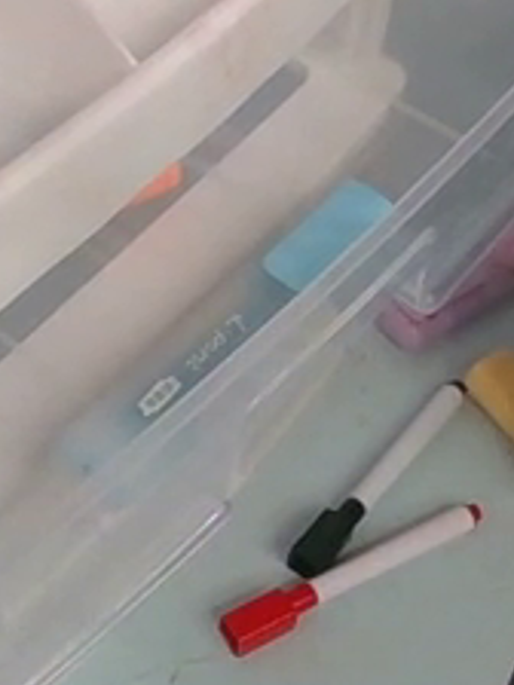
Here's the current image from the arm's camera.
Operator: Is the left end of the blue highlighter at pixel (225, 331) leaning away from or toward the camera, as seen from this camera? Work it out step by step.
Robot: Ends: left (76, 468); right (380, 189)
Axis, right to left (right, down, forward): [-0.65, 0.60, -0.47]
Result: Toward
